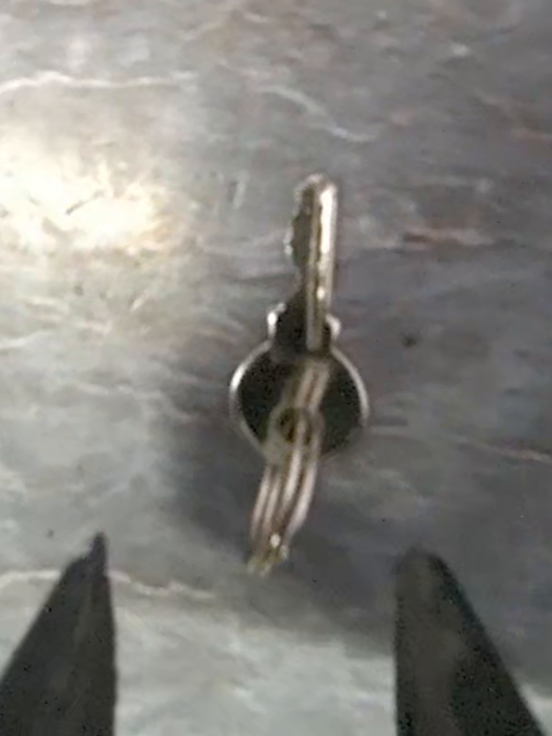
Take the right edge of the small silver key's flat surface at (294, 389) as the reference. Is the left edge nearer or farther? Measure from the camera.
Farther.
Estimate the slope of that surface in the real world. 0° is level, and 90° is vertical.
0 degrees.
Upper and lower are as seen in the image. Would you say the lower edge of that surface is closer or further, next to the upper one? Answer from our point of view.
Further.
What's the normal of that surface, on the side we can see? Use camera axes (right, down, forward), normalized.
x=-0.15, y=0.50, z=-0.85
